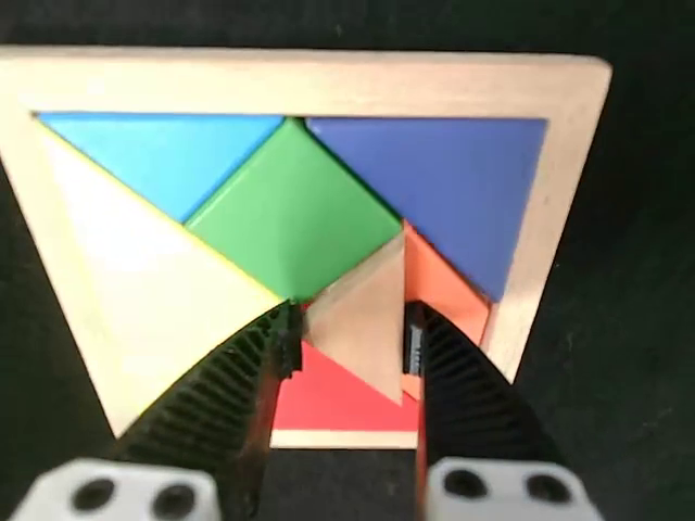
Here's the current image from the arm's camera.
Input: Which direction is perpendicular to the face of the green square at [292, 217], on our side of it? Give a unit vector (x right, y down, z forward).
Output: x=-0.05, y=0.59, z=-0.80
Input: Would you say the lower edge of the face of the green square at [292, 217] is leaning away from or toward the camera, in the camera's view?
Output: Away from the camera.
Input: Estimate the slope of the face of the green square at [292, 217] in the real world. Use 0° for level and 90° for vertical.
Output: 3 degrees.
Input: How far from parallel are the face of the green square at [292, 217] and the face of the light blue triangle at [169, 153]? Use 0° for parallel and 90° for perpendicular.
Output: 2 degrees.
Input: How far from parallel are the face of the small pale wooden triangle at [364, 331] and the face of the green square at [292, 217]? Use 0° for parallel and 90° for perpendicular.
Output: 2 degrees.
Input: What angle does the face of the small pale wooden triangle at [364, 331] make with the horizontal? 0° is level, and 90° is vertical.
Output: 3 degrees.
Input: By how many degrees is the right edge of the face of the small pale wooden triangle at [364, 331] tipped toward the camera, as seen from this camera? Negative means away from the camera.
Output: 2
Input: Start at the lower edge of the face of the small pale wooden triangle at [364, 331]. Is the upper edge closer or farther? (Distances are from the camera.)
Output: Closer.
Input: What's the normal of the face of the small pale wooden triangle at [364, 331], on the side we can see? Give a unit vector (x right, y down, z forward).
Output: x=-0.06, y=0.57, z=-0.82
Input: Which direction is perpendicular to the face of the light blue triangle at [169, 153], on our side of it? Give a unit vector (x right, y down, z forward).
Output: x=-0.03, y=0.58, z=-0.82
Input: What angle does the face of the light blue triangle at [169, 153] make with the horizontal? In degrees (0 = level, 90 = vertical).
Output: 2 degrees.
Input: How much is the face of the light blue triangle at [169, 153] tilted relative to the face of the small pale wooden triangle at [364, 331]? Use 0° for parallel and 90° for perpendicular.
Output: 1 degree.
